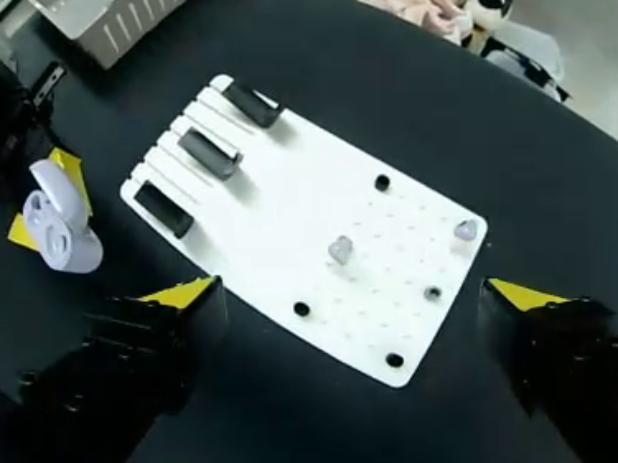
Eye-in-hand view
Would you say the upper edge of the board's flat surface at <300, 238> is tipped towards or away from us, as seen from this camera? away
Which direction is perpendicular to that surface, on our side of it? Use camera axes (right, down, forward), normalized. [-0.06, -0.23, -0.97]
